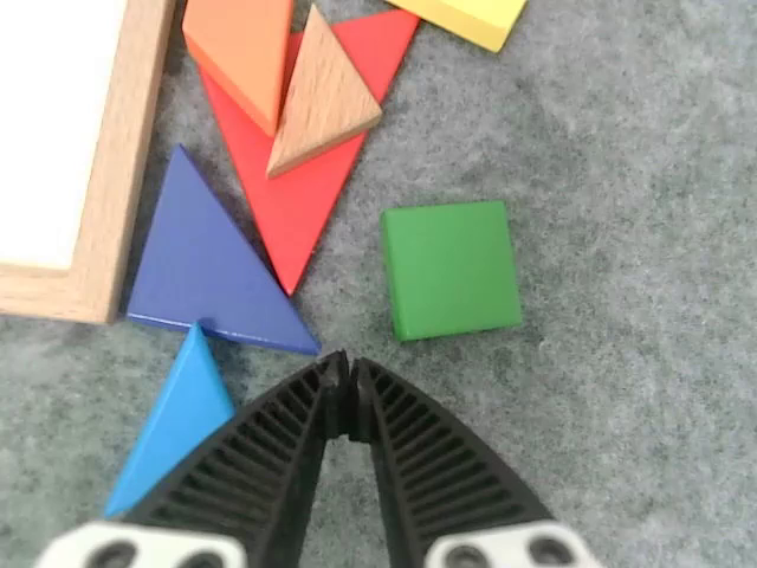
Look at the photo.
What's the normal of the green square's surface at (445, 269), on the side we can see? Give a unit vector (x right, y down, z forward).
x=0.20, y=-0.13, z=-0.97
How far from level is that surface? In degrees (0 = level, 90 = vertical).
0°.
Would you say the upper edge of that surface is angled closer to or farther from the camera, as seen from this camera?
Farther from the camera.
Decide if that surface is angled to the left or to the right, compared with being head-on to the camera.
To the right.
